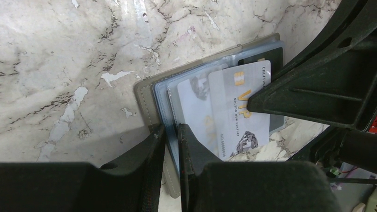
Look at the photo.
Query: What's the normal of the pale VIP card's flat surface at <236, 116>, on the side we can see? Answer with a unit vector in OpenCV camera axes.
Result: (0.31, 0.29, -0.90)
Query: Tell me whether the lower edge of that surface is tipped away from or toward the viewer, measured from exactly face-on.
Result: Away
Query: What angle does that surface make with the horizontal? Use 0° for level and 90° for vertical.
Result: 16°
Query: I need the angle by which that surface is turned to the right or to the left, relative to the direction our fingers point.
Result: 19° right
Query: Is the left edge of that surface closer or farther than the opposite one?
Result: Closer
